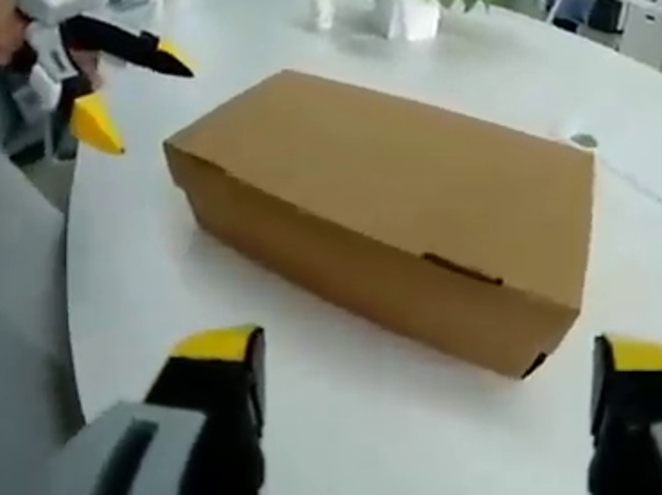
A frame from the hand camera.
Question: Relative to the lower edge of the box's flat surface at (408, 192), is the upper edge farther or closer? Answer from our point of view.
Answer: farther

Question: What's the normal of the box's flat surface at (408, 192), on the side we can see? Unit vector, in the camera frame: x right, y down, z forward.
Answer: (-0.08, -0.67, -0.74)

